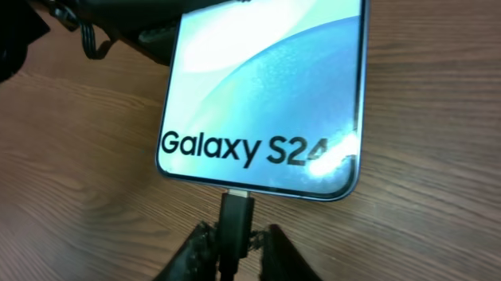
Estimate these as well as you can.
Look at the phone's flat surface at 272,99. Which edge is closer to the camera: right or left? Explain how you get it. Normal (right, down, forward): x=-0.38, y=-0.18, z=-0.91
Result: right
